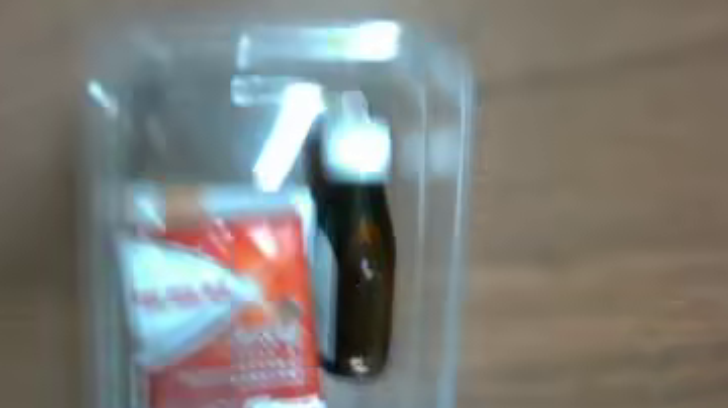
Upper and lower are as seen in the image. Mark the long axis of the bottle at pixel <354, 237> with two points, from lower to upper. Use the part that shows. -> <357, 378> and <350, 93>
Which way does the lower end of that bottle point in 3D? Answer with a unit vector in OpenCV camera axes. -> [0.03, 0.99, -0.11]
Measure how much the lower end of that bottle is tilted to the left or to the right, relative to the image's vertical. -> 1 deg right
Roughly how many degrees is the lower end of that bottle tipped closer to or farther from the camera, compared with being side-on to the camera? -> 4 deg closer
